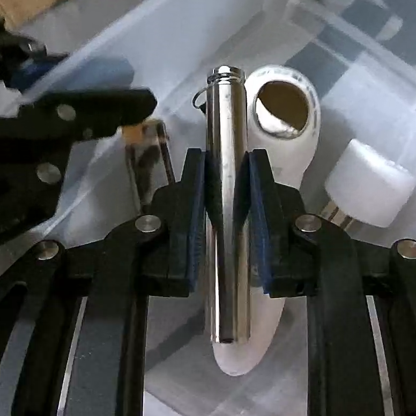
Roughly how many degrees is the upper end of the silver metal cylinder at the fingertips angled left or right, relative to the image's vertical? Left by 1°
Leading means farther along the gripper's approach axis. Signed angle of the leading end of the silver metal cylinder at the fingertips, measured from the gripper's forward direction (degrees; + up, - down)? 56
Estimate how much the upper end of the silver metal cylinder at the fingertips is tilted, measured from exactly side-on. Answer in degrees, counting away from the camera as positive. -3
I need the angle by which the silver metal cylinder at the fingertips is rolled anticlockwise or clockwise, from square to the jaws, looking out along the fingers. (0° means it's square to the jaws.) Anticlockwise by 1°
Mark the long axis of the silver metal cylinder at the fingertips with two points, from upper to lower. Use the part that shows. column 223, row 66 and column 228, row 342
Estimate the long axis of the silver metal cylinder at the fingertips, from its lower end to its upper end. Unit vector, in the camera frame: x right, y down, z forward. (-0.01, -1.00, -0.05)
